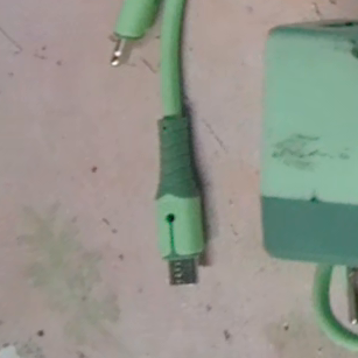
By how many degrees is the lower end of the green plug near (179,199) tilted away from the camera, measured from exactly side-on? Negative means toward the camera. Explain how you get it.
Ends: lower (186,285); upper (172,115)
Axis, upper to lower (right, down, forward): x=0.11, y=0.99, z=0.08
Result: 6

